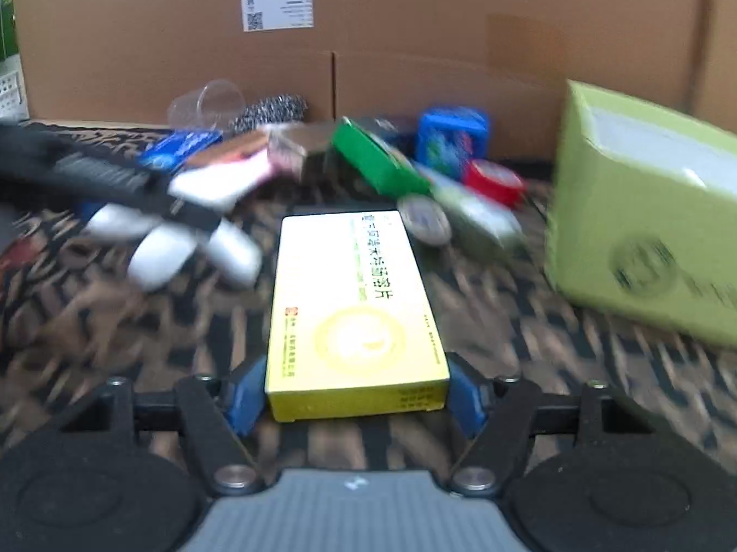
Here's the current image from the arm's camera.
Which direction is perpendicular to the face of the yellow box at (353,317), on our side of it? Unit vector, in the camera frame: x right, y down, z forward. (-0.03, -0.75, -0.66)
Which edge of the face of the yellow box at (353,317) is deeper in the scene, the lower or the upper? upper
